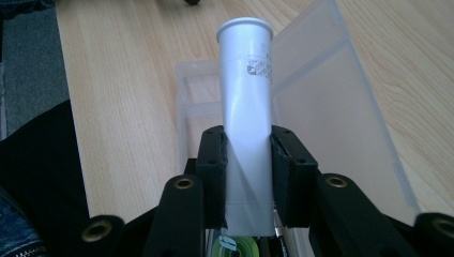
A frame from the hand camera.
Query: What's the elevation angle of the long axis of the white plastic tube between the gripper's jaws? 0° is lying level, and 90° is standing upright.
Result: 14 deg.
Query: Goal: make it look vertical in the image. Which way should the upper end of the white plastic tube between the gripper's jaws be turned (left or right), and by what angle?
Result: Turn it right by 2 deg.
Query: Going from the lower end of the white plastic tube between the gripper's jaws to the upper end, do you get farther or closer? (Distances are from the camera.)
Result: Farther.
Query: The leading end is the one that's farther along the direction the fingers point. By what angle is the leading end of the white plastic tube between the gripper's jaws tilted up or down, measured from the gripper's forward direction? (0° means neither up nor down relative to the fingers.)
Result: Up by 65 deg.
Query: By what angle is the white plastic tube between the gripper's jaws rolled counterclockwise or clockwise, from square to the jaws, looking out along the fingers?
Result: Counterclockwise by 1 deg.
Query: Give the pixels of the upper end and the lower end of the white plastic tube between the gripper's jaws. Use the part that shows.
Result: (243, 17) and (250, 236)
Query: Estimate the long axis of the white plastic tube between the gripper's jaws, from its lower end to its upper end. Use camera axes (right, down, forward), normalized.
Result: x=-0.02, y=-0.99, z=0.13
